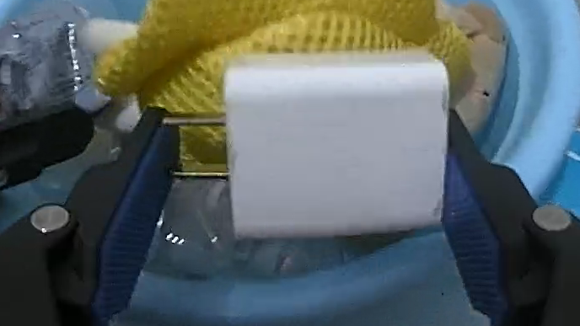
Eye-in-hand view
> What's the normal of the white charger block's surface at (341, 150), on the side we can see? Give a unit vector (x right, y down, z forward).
[-0.05, 0.10, -0.99]
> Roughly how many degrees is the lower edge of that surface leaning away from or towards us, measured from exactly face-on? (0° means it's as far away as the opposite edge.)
away by 5°
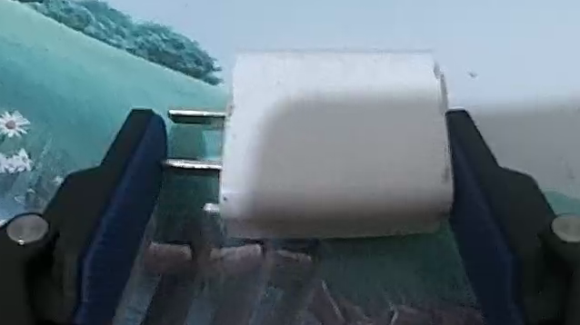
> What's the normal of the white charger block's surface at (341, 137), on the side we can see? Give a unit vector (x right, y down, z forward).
[-0.04, -0.35, -0.93]
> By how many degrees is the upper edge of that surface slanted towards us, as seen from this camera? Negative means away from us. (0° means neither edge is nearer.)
-23
